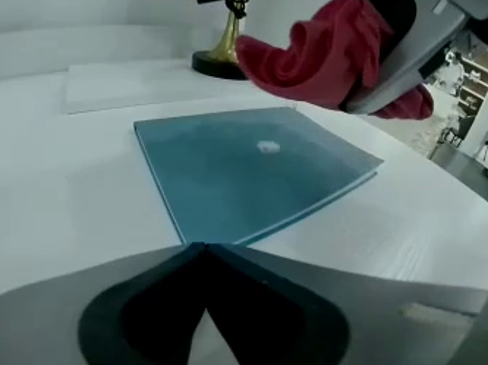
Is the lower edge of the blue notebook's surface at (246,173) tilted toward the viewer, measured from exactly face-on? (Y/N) Y
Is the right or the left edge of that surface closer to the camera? The left edge
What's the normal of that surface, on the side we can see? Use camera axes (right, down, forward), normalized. (0.23, -0.72, -0.65)
